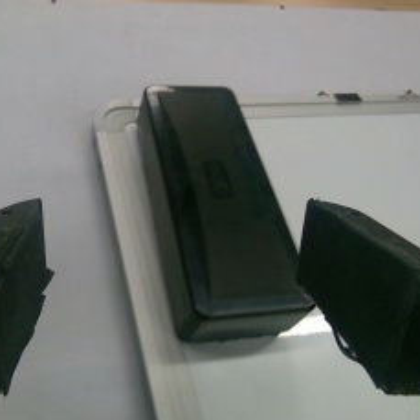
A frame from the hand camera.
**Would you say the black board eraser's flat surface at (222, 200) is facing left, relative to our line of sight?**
No

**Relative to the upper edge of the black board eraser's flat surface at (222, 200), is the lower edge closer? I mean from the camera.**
Yes

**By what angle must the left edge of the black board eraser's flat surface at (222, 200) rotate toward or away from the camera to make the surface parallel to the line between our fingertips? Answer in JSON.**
{"turn": "away", "degrees": 6}

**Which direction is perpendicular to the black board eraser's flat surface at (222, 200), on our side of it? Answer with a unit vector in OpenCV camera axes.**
x=0.27, y=-0.54, z=-0.80

